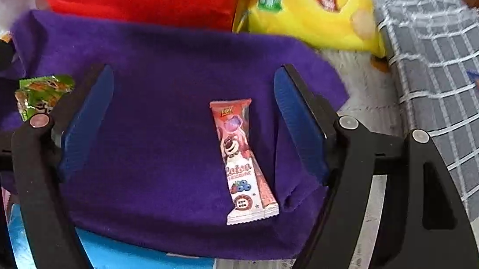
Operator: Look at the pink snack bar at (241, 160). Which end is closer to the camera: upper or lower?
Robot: the lower end
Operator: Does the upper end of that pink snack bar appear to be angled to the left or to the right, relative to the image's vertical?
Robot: to the left
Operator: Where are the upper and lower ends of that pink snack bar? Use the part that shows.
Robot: (225, 98) and (257, 220)
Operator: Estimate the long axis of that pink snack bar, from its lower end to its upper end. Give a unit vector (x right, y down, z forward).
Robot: x=-0.24, y=-0.86, z=0.44
